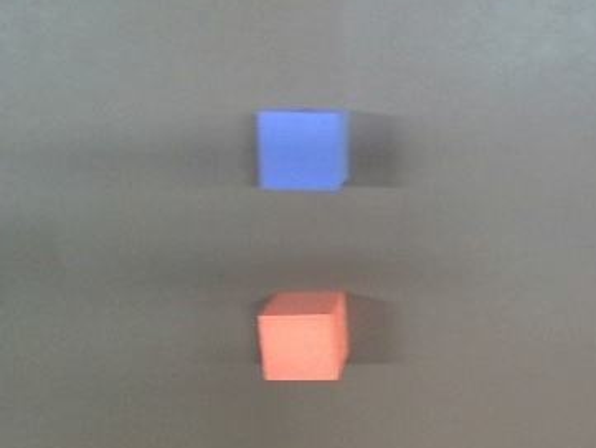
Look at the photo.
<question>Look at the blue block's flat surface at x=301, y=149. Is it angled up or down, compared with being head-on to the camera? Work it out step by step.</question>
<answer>Normal (right, down, forward): (-0.24, 0.25, -0.94)
Result: Down</answer>
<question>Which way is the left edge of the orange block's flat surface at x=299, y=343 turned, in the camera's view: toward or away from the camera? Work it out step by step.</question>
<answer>Normal (right, down, forward): (-0.22, 0.21, -0.95)
Result: Away</answer>
